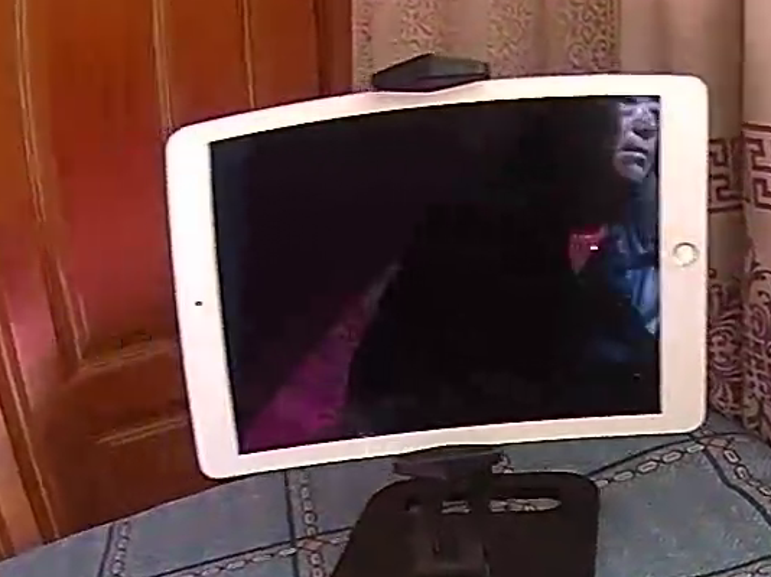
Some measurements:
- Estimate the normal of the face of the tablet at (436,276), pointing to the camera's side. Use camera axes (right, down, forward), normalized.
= x=-0.15, y=0.07, z=-0.99
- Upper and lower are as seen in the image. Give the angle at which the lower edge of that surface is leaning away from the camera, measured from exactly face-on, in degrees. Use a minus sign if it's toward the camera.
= 3
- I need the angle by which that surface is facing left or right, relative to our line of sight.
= left by 5 degrees
